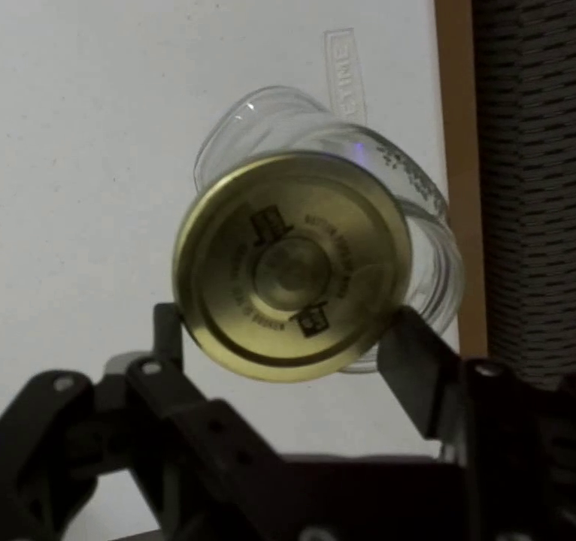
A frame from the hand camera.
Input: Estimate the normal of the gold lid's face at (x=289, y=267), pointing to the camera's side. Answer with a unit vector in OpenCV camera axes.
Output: x=0.14, y=0.27, z=-0.95
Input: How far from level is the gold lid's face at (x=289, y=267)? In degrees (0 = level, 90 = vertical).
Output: 11°.
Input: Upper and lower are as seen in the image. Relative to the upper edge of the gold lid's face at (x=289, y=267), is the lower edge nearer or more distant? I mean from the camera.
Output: More distant.
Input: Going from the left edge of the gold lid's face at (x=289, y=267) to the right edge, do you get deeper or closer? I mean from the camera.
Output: Deeper.
